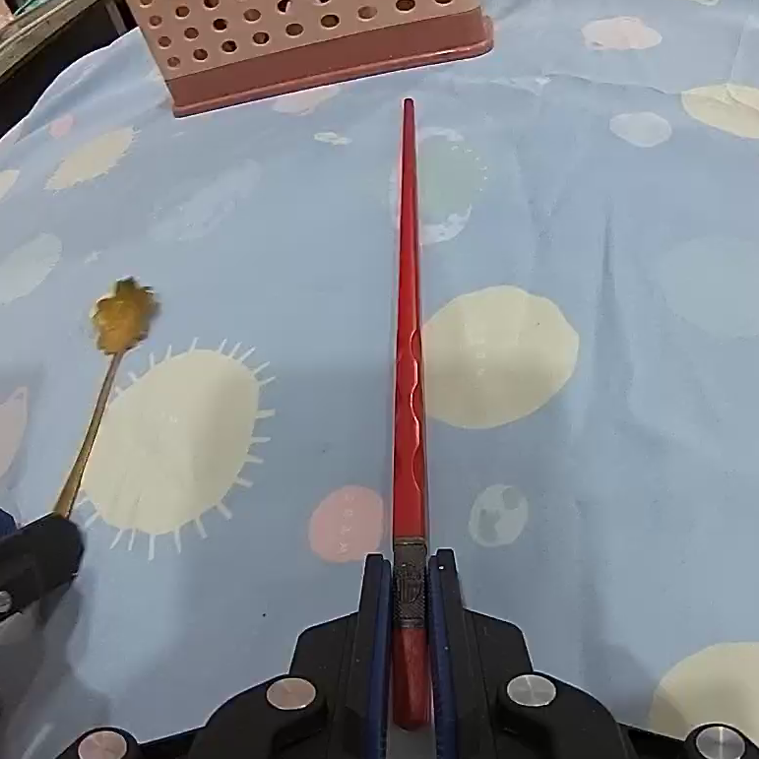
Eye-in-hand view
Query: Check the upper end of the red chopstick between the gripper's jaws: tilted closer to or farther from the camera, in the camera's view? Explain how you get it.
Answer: Ends: upper (407, 98); lower (411, 729)
Axis, lower to upper (right, down, forward): [0.03, -0.77, 0.63]
Result: farther
